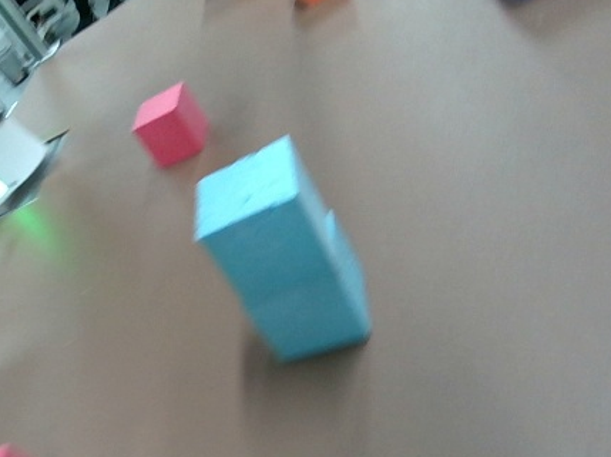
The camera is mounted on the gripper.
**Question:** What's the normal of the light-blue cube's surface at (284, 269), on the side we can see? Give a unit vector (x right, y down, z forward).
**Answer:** (0.10, 0.66, -0.74)

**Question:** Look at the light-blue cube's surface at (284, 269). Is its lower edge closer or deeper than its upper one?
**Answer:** Deeper.

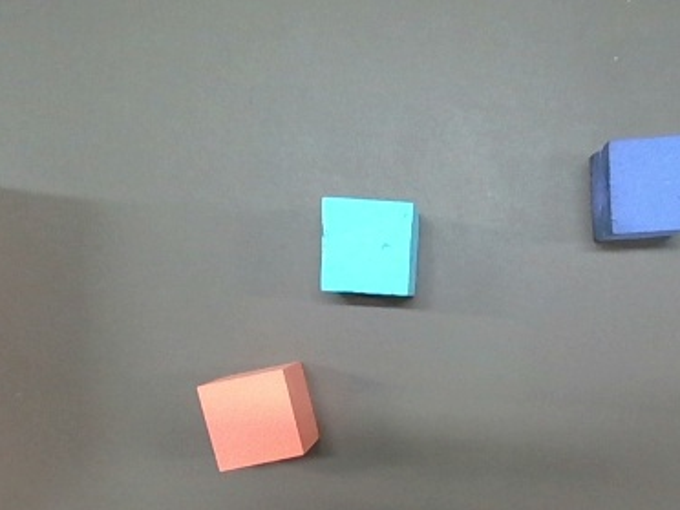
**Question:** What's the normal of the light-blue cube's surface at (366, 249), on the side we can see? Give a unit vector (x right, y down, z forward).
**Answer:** (-0.11, -0.07, -0.99)

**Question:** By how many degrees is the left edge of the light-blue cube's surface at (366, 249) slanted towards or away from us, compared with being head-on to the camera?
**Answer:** Away from us by 4 degrees.

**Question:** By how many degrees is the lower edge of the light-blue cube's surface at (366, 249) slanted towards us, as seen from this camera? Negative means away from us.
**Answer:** 4

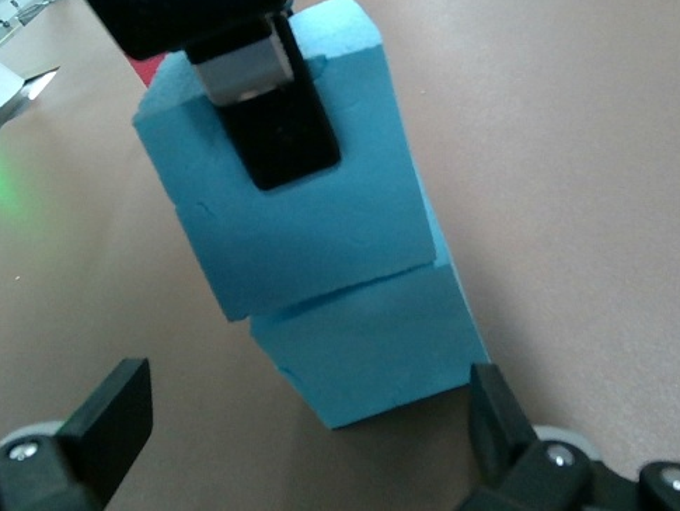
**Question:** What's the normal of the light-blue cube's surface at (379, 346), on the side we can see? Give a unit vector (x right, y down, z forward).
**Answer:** (0.10, 0.67, -0.73)

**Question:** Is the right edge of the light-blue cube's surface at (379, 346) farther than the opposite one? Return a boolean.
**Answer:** True

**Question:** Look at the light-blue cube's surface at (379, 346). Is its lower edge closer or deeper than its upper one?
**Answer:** Deeper.

